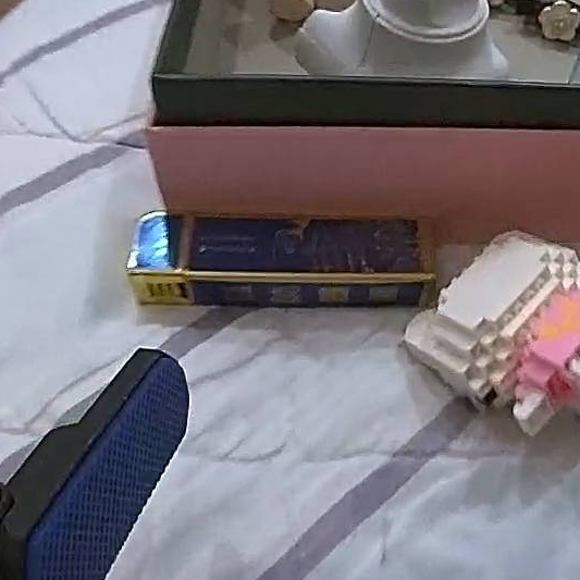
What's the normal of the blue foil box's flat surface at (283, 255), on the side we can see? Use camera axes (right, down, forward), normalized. x=0.00, y=-0.48, z=-0.88
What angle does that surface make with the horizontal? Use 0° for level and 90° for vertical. 3°
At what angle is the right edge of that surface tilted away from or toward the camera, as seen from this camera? 0°
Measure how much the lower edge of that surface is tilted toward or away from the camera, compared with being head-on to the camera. 32° toward
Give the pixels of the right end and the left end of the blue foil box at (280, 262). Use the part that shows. (435, 264) and (126, 257)
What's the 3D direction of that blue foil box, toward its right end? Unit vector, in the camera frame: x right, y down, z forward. x=1.00, y=0.01, z=-0.02
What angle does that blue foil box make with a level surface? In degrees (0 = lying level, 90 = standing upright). 1°
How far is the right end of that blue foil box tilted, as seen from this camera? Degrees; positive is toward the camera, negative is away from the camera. 2
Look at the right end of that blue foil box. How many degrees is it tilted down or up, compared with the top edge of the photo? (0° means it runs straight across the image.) 1° down
